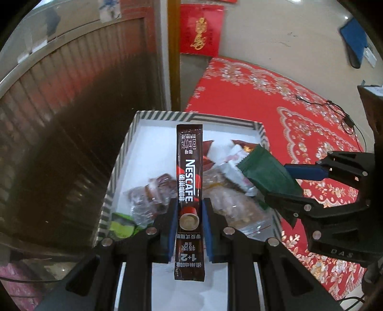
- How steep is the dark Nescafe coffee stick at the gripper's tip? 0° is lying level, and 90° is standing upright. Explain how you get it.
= Ends: upper <189, 124>; lower <189, 281>
Axis, lower to upper (right, down, forward): (0.00, -0.92, 0.39)
Up: (0.06, -0.55, -0.84)
Result: 10 degrees
